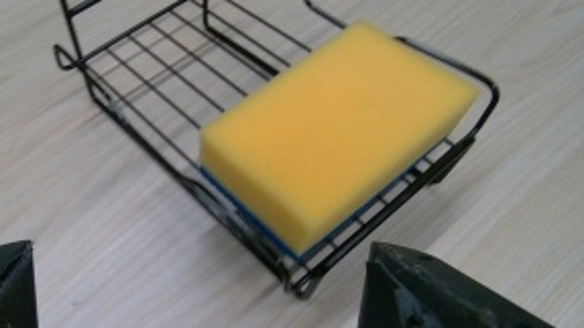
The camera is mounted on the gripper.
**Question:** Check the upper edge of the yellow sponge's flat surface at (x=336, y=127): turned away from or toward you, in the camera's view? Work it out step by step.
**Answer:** Normal (right, down, forward): x=0.15, y=-0.58, z=-0.80
Result: Away

